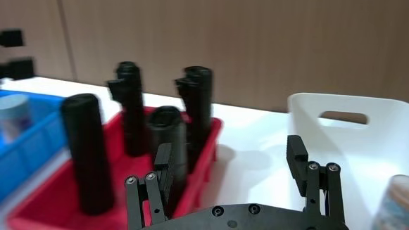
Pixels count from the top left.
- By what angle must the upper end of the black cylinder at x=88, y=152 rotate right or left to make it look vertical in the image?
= turn it 12 degrees right
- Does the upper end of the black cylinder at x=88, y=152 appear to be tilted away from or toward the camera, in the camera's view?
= toward
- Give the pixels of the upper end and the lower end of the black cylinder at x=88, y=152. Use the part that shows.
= x=76, y=95 and x=101, y=213
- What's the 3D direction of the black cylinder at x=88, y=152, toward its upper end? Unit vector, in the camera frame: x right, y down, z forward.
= (-0.02, -0.85, -0.52)
